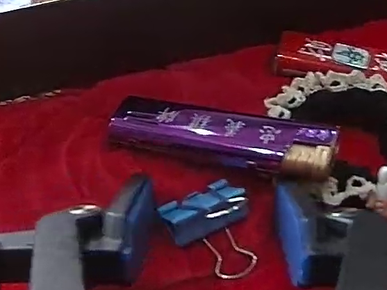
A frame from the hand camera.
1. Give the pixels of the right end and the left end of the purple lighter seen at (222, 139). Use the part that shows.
(336, 160) and (110, 115)
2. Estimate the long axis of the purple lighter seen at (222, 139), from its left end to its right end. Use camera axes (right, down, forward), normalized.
(0.90, 0.19, -0.40)
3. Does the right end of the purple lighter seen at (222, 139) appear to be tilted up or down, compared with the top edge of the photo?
Down.
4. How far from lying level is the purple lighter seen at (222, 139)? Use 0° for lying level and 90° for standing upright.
10°.
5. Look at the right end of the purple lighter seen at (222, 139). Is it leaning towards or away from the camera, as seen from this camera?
Towards.
